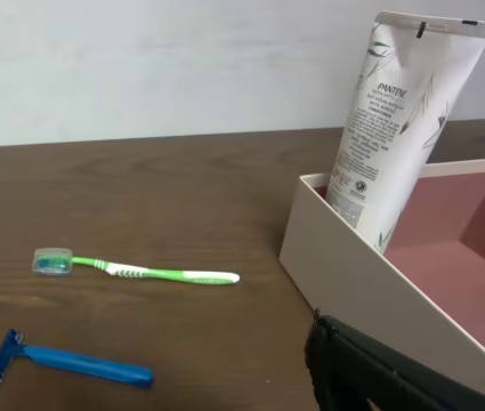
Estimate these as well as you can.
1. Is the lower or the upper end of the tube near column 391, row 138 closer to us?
Upper.
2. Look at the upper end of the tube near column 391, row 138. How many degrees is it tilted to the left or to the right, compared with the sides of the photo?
21 degrees right.
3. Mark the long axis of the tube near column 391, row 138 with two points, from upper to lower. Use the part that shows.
column 440, row 10 and column 351, row 243
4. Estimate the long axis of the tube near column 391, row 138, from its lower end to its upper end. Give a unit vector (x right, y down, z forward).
[0.18, -0.90, -0.40]
